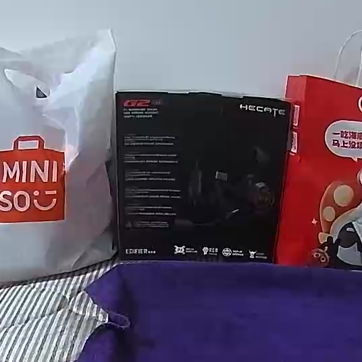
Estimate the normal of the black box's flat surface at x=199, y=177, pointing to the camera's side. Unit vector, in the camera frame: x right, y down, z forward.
(0.02, 0.20, -0.98)

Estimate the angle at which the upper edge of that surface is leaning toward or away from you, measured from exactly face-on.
11 degrees toward

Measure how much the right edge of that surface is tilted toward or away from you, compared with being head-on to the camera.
3 degrees away

